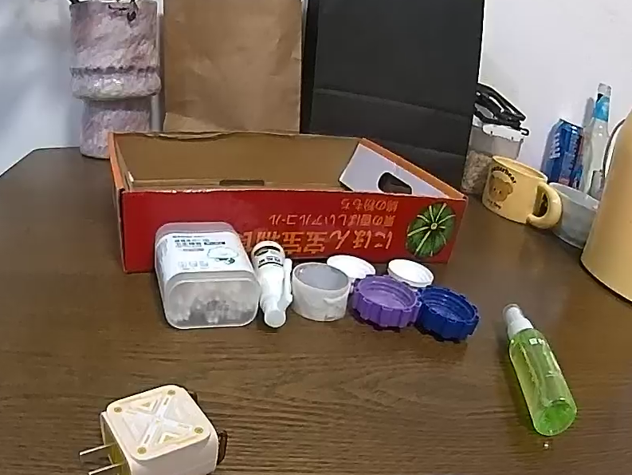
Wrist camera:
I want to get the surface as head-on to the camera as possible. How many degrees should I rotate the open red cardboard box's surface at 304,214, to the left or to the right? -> Turn it to the left by 24°
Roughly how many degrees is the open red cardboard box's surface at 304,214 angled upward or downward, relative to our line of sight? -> Downward by 26°
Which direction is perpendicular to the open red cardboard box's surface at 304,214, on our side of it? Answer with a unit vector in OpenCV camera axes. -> x=0.39, y=0.45, z=-0.80
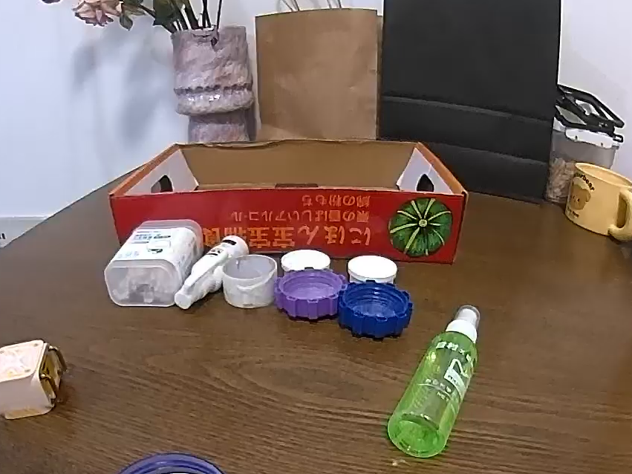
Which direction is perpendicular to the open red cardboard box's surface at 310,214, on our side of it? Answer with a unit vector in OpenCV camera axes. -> x=-0.01, y=0.43, z=-0.90
